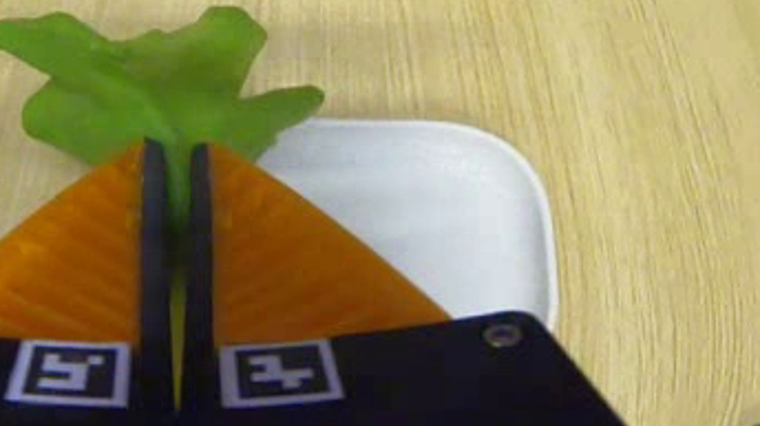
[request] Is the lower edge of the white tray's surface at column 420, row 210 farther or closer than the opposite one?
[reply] closer
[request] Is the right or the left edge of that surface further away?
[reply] right
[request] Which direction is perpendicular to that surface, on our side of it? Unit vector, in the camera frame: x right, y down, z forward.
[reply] [0.29, -0.21, -0.93]
